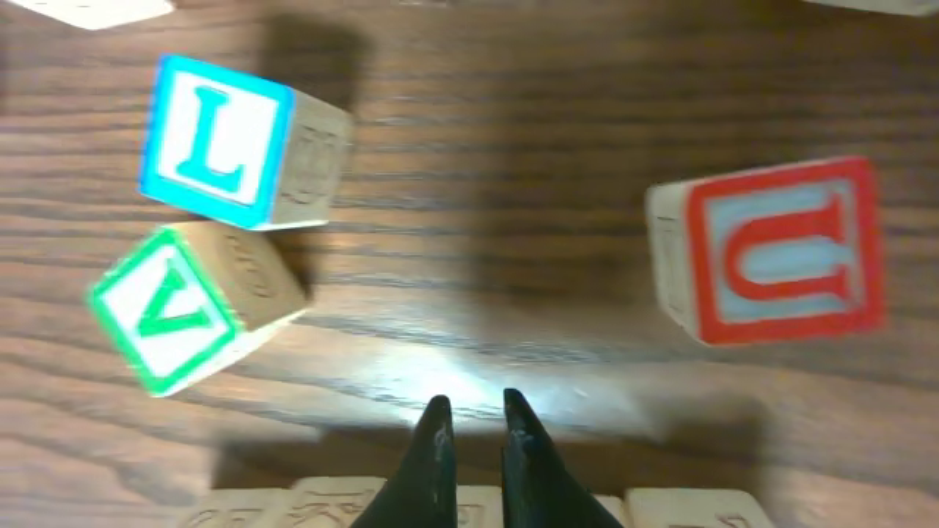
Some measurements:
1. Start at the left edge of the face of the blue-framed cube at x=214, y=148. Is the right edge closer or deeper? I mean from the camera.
closer
